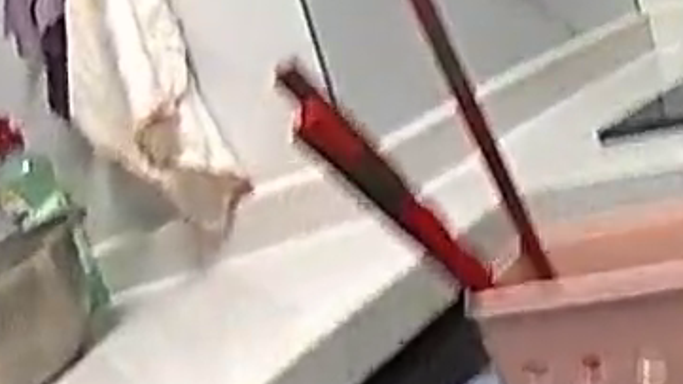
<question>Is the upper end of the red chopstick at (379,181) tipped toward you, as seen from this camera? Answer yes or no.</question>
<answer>Yes.</answer>
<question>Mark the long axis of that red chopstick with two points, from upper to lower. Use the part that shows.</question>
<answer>(273,74) and (486,290)</answer>
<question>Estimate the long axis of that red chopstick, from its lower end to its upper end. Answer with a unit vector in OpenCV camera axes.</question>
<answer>[-0.70, -0.70, -0.16]</answer>
